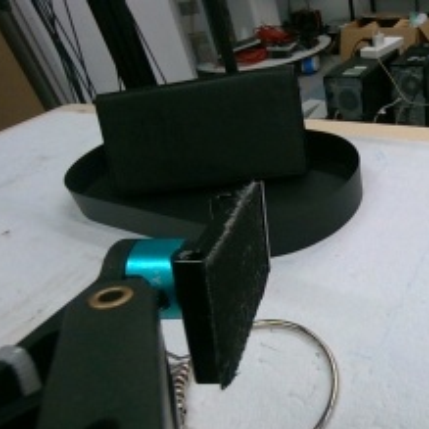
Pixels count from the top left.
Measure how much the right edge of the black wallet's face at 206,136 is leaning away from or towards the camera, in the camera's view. towards by 23°
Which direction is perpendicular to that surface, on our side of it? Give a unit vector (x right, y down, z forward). [-0.37, 0.16, -0.92]
